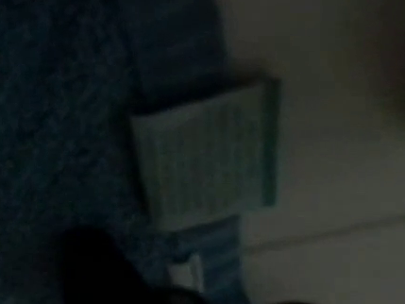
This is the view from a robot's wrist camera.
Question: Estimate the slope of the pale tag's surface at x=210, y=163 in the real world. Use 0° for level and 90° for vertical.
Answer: 10°

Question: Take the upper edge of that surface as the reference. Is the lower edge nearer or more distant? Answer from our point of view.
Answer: More distant

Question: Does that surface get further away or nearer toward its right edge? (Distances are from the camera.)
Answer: Further away

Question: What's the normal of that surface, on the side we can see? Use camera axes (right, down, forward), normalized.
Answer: (0.42, 0.56, -0.71)

